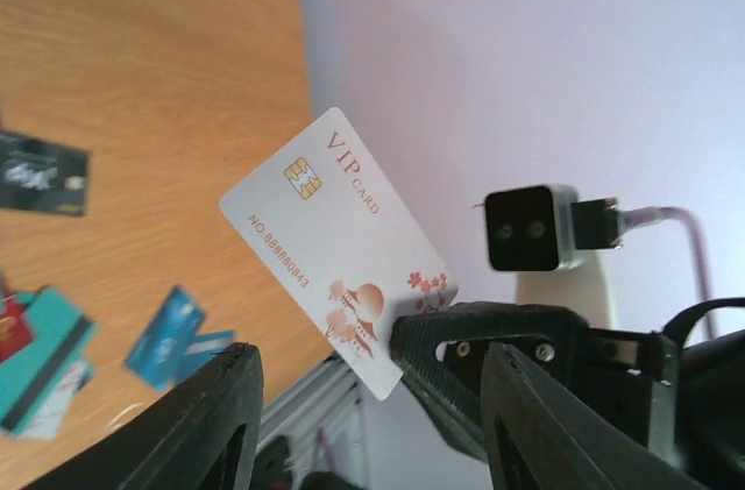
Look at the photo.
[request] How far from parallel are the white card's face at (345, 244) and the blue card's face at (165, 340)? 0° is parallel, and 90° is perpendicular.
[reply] 30 degrees
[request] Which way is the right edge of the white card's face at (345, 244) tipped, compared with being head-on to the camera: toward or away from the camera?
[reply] Away
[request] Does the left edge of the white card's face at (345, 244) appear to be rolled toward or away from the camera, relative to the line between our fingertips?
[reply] Toward
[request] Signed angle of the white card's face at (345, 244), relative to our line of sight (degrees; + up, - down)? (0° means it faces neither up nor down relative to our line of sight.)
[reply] 2
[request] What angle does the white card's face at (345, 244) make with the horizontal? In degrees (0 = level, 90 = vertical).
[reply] 30 degrees
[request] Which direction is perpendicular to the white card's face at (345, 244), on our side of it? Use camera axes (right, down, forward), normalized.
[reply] x=0.60, y=-0.03, z=-0.80
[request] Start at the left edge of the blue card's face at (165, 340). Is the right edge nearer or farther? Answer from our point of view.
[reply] Farther
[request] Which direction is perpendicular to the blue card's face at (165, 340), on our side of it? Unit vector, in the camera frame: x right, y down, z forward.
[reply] x=0.91, y=-0.04, z=-0.40
